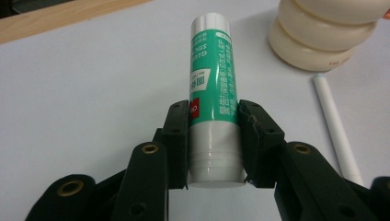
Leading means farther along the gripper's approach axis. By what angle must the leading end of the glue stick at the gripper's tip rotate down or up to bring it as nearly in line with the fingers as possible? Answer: turn it 48 degrees down
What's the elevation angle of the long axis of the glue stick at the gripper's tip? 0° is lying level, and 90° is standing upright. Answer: 7 degrees
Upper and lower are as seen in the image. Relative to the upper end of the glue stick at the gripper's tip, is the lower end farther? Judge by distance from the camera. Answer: no
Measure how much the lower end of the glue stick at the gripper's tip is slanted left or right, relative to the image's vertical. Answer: 2 degrees right
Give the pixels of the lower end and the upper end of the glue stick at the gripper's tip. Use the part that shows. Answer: (215,187) and (210,13)
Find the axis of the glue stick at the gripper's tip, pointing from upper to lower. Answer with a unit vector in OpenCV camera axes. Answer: x=-0.01, y=0.91, z=-0.42
